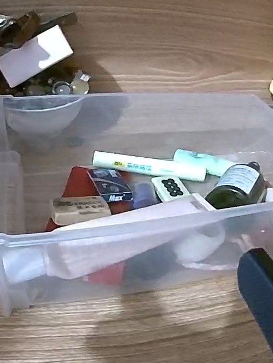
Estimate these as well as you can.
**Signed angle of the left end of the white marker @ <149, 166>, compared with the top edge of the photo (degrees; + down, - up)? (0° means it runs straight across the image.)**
-9

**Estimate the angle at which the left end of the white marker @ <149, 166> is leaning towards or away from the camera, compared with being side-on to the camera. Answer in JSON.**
{"direction": "towards", "degrees": 6}

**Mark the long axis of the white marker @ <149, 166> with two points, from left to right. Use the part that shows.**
<92, 157> and <205, 175>

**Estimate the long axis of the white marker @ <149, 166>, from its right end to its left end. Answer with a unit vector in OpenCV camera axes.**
x=-0.99, y=-0.15, z=-0.08

